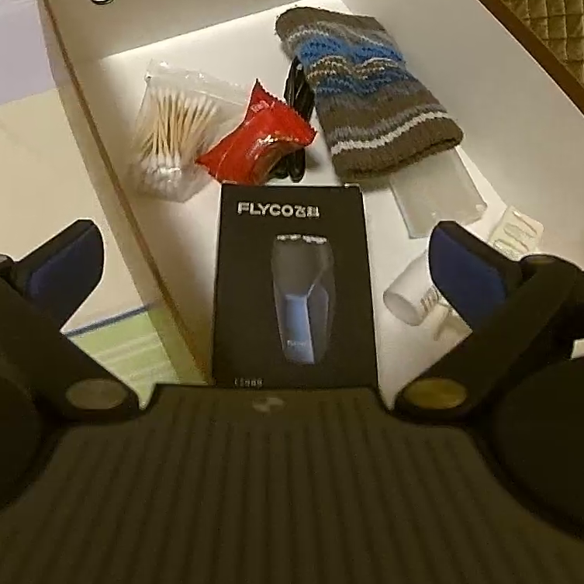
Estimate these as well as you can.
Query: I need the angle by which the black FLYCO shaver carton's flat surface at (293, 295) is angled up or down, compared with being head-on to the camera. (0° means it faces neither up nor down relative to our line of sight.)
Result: 20 degrees up.
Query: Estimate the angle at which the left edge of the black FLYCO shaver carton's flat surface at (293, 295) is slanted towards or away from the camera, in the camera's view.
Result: 11 degrees towards.
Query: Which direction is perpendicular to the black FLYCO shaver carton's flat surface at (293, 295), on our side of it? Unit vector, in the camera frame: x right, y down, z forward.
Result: [0.18, -0.34, -0.92]
